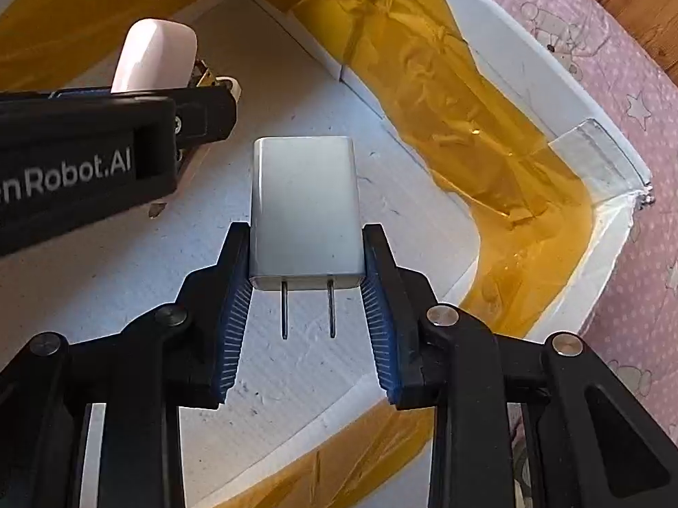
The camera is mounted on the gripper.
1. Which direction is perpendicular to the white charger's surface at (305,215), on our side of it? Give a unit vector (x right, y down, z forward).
x=0.03, y=-0.21, z=-0.98
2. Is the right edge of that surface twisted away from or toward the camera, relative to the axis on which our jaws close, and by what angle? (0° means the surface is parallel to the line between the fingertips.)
Toward by 3 deg
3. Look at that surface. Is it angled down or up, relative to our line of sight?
Up
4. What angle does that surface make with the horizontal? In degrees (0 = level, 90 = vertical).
10 deg
